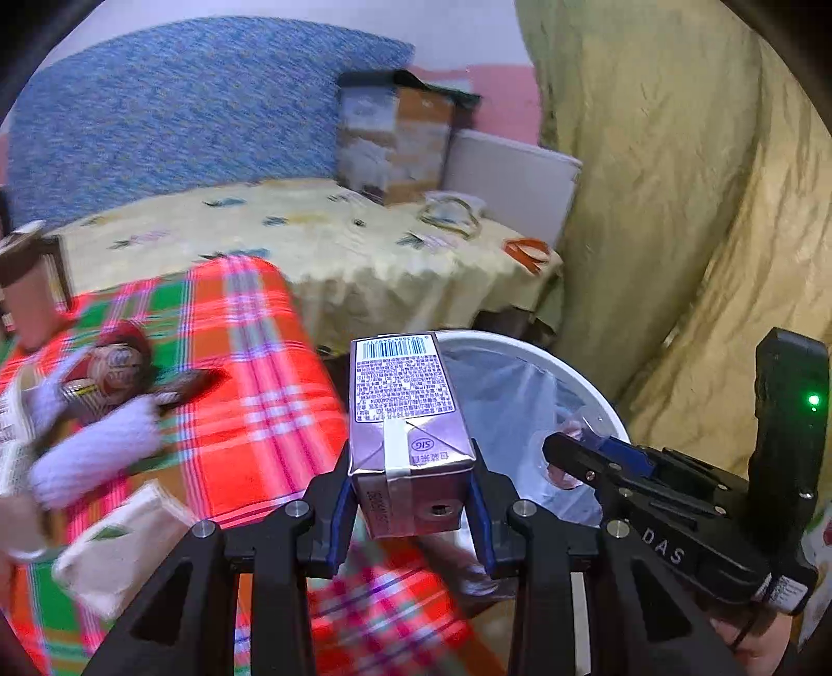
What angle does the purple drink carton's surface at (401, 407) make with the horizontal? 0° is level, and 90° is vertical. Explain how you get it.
Normal (right, down, forward): x=-0.02, y=-0.82, z=-0.58
Up: x=0.21, y=-0.81, z=-0.55
Result: 14°
